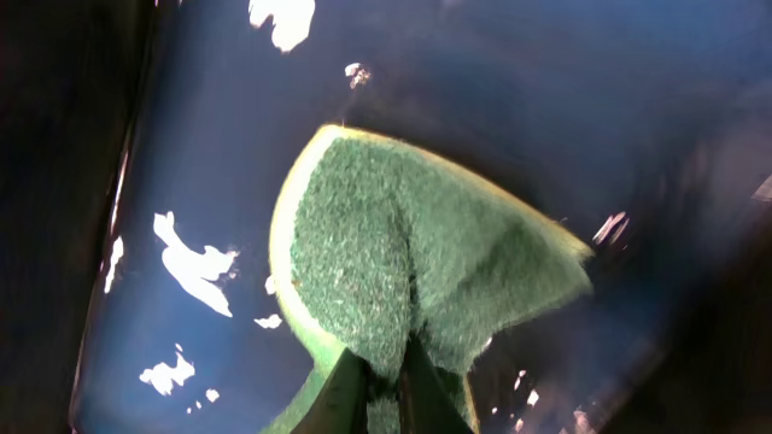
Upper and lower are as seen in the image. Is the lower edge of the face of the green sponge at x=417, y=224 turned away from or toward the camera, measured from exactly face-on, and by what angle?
2° away.
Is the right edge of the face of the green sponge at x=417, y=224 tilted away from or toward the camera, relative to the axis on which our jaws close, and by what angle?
3° away.
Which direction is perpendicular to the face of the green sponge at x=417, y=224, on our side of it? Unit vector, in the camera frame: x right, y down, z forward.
(0.05, 0.01, -1.00)
